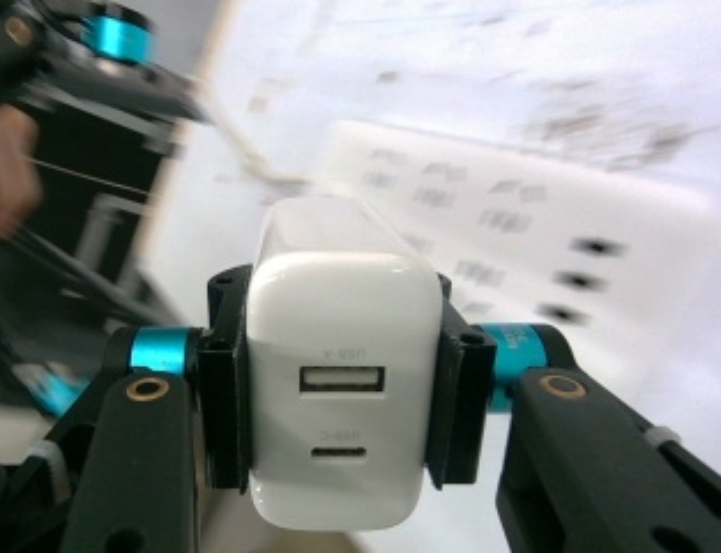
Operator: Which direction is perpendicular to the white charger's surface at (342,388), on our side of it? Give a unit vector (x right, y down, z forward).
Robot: [0.15, 0.28, -0.95]
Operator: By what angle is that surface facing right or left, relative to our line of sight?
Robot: Right by 7 degrees
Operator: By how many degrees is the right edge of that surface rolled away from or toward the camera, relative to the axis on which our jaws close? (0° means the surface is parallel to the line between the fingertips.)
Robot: Toward by 2 degrees
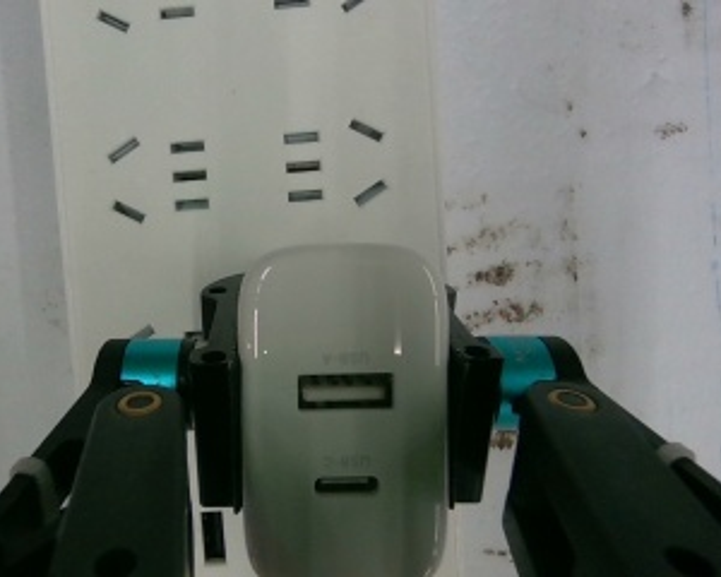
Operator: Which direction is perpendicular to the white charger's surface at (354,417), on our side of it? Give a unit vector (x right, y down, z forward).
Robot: [0.15, 0.07, -0.99]
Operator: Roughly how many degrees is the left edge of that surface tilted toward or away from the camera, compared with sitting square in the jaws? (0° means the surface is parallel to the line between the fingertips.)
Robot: Away by 2 degrees
